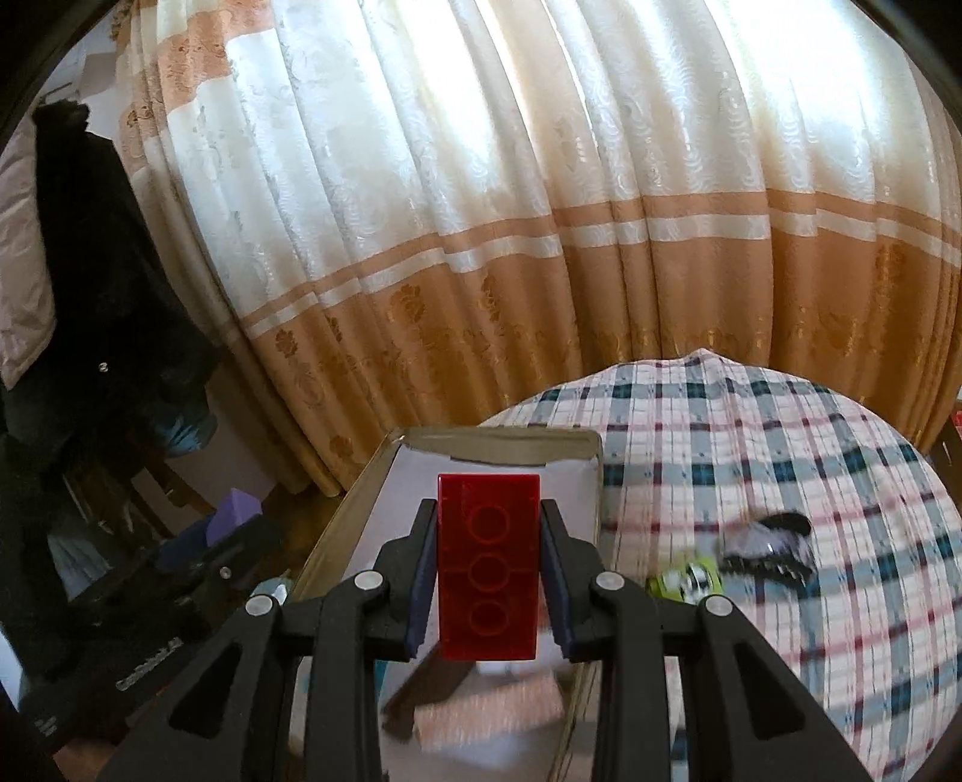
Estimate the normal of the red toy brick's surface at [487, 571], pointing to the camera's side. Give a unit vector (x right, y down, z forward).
x=-0.04, y=-0.28, z=-0.96
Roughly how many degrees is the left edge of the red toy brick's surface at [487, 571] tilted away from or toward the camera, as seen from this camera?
Away by 1°.
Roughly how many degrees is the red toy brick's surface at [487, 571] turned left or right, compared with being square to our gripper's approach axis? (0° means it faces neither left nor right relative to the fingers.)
Left by 2°.
